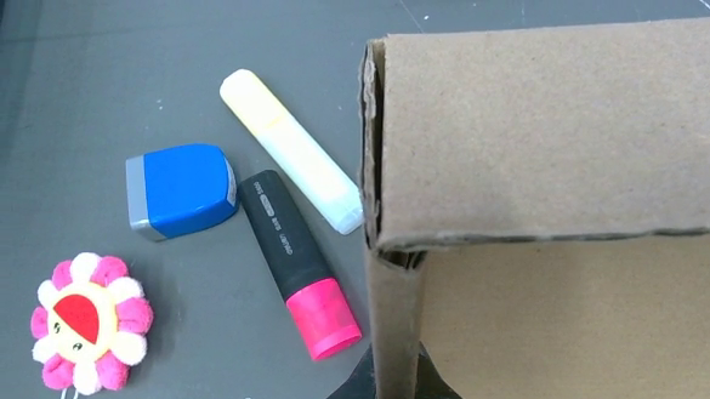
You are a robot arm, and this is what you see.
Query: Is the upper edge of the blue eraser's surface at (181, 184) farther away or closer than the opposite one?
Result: Farther away.
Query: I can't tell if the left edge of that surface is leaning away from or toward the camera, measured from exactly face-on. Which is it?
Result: Away from the camera.
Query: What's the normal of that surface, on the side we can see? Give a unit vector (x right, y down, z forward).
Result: (-0.07, -0.44, -0.90)
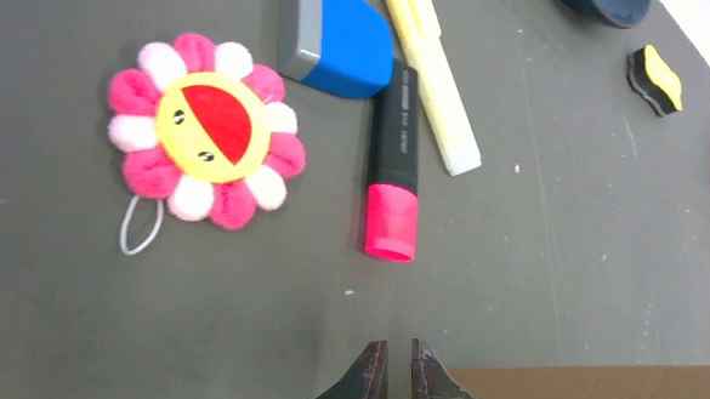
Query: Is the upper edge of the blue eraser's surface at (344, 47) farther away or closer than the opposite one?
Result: Farther away.
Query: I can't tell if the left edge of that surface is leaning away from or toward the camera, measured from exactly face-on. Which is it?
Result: Toward the camera.
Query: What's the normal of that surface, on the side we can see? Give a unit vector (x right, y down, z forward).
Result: (0.60, -0.23, -0.77)
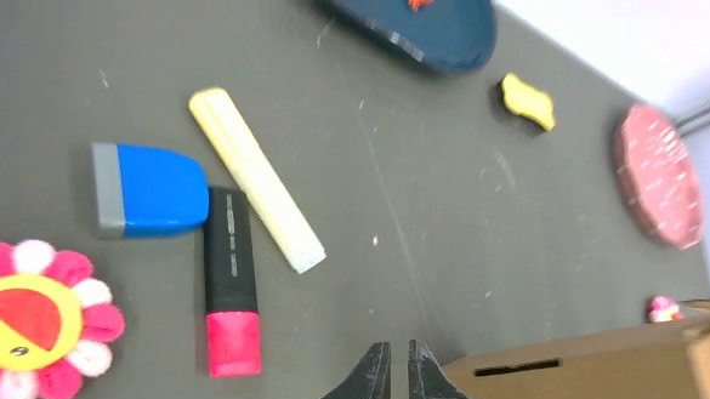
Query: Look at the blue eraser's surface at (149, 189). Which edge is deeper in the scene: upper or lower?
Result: The upper edge.
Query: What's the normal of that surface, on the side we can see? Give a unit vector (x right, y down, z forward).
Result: (0.58, -0.35, -0.74)
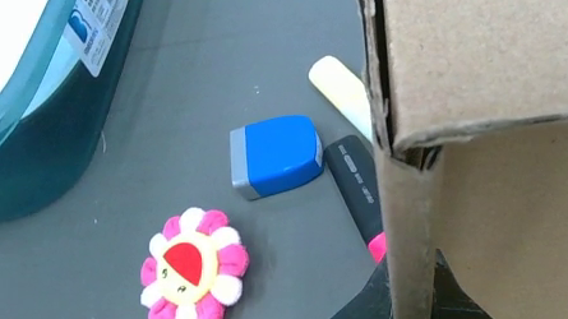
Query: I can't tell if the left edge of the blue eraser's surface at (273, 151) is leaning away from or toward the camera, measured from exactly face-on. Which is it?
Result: Away from the camera.
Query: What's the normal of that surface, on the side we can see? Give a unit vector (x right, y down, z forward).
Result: (-0.30, -0.52, -0.80)
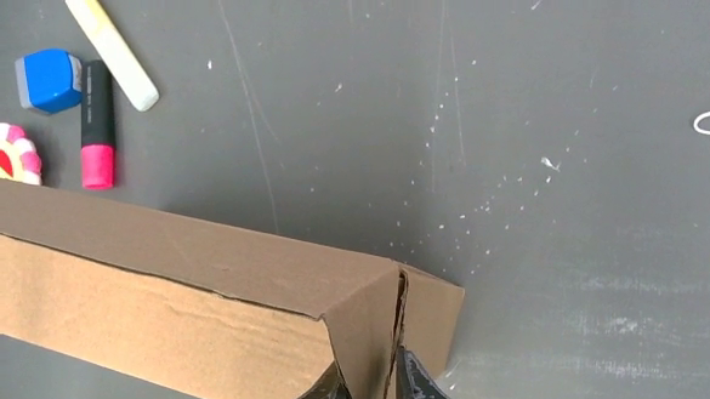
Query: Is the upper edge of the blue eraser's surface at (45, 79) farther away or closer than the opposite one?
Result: Farther away.
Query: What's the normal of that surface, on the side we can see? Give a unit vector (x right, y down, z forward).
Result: (-0.25, -0.17, -0.95)
